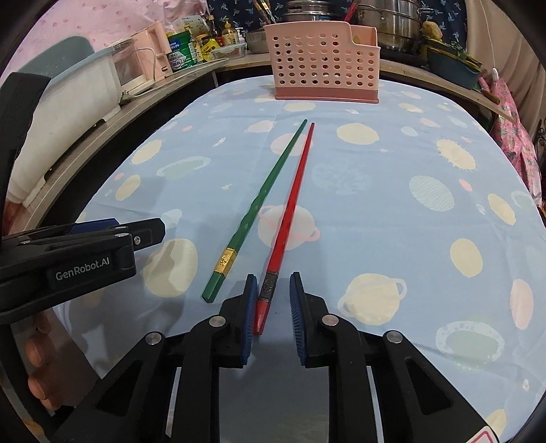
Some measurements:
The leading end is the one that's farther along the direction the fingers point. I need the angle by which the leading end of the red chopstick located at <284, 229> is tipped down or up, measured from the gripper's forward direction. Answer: 41 deg up
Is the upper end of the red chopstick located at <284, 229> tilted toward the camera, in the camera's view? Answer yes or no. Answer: no
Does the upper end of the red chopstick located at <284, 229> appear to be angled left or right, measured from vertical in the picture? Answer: right
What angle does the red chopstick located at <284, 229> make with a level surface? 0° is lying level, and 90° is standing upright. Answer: 0 deg
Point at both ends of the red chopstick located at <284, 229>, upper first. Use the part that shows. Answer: <312, 123> and <254, 335>
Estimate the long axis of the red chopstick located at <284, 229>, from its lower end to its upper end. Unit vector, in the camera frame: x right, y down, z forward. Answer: x=0.25, y=-0.78, z=0.58
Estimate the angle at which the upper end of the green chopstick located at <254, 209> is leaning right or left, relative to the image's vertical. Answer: 29 deg right
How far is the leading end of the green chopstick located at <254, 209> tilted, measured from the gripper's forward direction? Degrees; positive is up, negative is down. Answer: 41
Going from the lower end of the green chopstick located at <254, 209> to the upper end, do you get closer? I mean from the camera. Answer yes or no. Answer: no
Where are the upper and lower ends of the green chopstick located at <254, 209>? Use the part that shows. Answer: <306, 119> and <205, 302>
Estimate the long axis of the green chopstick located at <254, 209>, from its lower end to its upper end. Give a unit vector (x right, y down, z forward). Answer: x=0.35, y=-0.76, z=0.55
